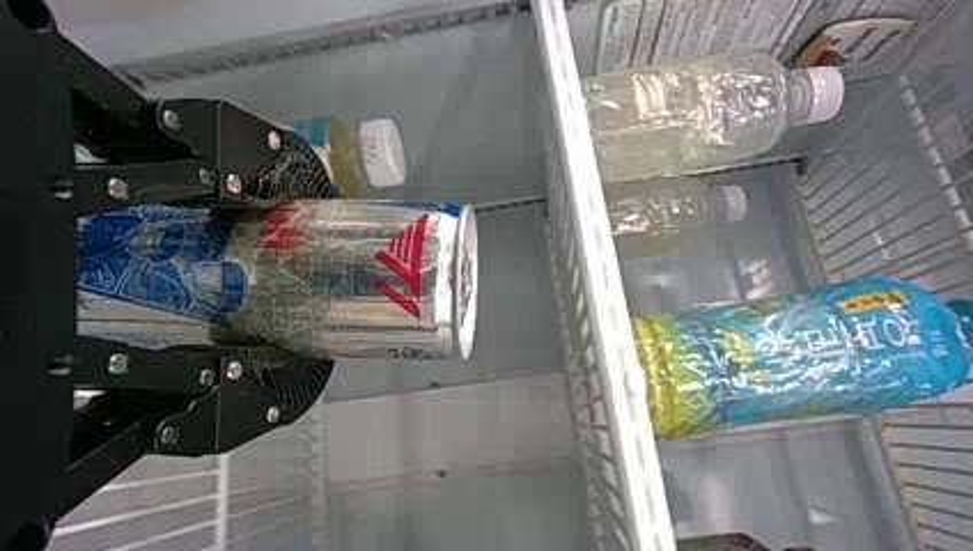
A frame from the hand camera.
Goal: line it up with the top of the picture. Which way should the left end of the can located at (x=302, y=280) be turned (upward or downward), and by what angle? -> turn it 2 degrees down
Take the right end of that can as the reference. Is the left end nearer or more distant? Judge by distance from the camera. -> more distant
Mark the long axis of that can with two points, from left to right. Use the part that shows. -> (x=77, y=274) and (x=476, y=285)
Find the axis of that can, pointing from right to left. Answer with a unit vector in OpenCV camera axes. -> [-1.00, -0.03, 0.08]
